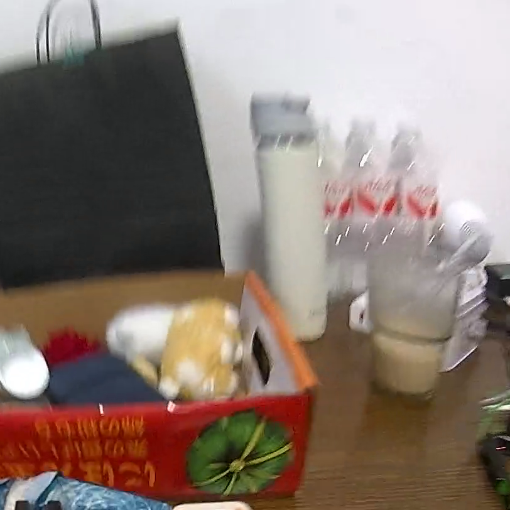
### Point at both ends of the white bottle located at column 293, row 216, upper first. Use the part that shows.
column 276, row 93 and column 297, row 341

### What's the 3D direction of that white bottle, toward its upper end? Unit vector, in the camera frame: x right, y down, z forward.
[-0.05, -0.98, -0.21]

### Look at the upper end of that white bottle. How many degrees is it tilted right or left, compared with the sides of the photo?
left by 5 deg

